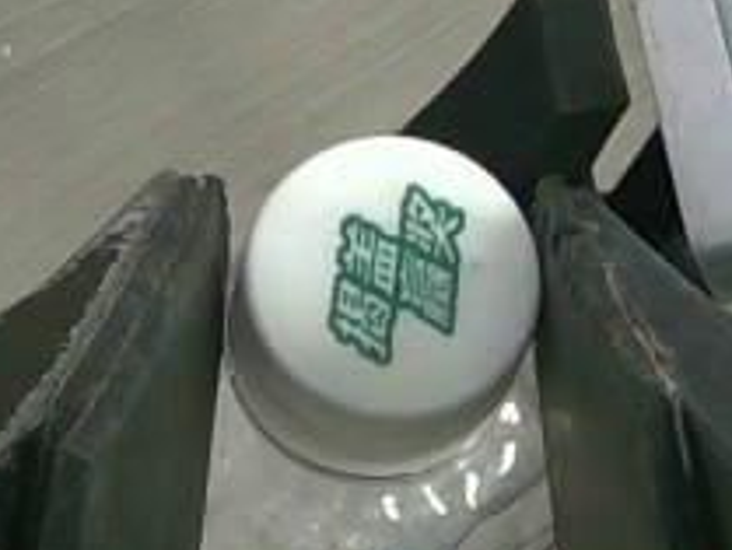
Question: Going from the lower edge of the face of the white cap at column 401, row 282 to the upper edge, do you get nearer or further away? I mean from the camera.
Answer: Further away

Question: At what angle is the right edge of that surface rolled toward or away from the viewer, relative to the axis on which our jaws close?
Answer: Away from the viewer by 4 degrees

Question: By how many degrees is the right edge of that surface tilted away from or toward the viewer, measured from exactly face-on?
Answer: Away from the viewer by 5 degrees

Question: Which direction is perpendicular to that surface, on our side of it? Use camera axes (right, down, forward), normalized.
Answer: [0.06, -0.23, -0.97]

